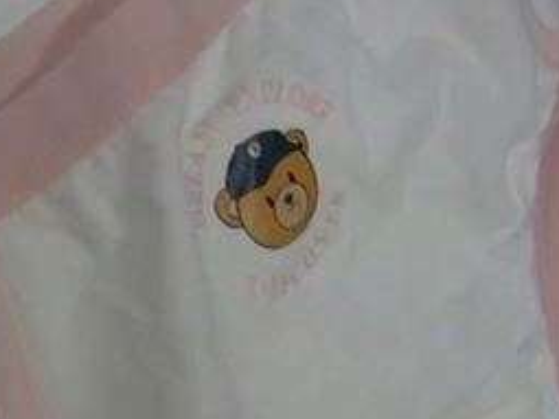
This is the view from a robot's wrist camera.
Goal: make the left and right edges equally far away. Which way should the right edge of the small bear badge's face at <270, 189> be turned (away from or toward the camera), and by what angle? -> Turn it toward the camera by 35 degrees.
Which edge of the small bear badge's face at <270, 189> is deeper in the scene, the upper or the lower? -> The upper edge.
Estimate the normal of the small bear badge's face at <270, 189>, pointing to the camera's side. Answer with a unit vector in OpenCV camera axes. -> (0.58, -0.11, -0.81)
